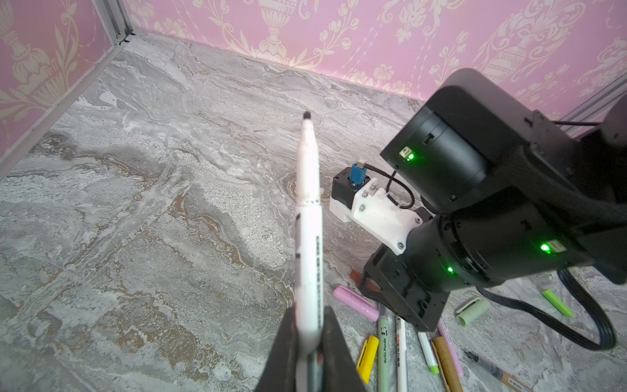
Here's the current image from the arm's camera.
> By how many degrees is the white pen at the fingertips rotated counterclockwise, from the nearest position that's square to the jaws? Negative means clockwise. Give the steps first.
Ends: upper 307,111; lower 311,391
Axis, lower to upper (right, down, forward): [-0.02, -1.00, 0.07]
Fingers: [-0.02, -0.46, 0.89]
Result: 1
